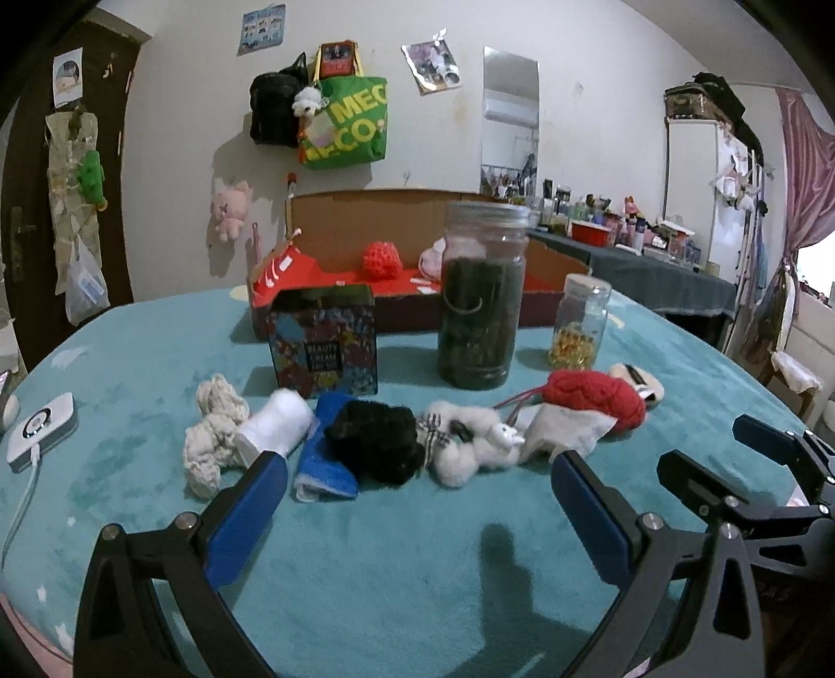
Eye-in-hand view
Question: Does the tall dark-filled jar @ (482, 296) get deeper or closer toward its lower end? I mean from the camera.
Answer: Deeper

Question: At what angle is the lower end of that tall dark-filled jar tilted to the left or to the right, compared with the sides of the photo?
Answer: 4 degrees to the left

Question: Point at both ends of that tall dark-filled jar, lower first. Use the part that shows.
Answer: (473, 389) and (487, 202)

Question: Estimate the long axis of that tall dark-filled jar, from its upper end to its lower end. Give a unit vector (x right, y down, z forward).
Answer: x=0.00, y=0.91, z=0.40

